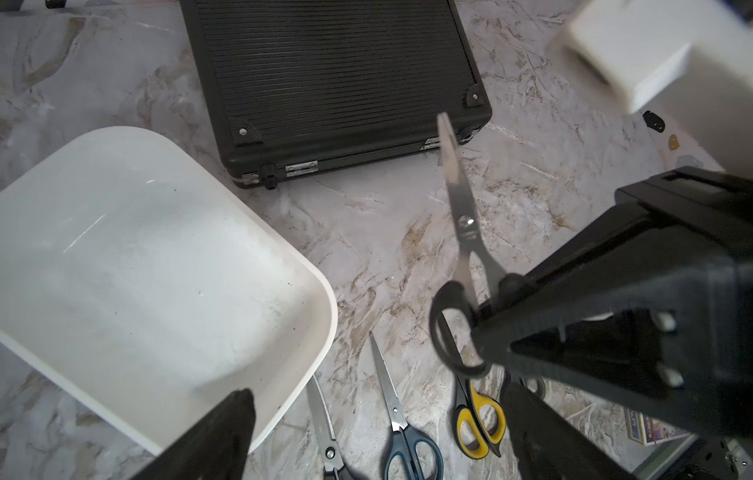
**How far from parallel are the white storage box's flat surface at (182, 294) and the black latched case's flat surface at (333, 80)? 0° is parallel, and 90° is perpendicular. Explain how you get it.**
Normal (right, down, forward): x=0.25, y=-0.17, z=-0.95
Other normal: x=0.26, y=-0.15, z=-0.95
Result: 1°.

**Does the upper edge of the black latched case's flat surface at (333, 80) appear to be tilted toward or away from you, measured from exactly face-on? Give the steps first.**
Normal (right, down, forward): x=0.26, y=-0.15, z=-0.95
Result: Away.

